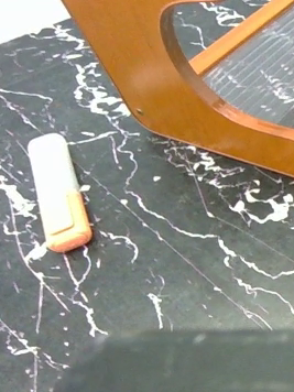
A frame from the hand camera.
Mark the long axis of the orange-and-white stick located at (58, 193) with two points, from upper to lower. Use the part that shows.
(44, 134) and (72, 250)

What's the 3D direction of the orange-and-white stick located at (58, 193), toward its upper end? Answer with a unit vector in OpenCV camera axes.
x=-0.20, y=-0.60, z=0.78

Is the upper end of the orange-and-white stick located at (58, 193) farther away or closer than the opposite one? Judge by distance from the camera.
farther away

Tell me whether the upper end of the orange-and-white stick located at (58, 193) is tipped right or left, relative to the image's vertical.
left

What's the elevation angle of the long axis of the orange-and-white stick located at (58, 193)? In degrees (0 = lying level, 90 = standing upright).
2 deg

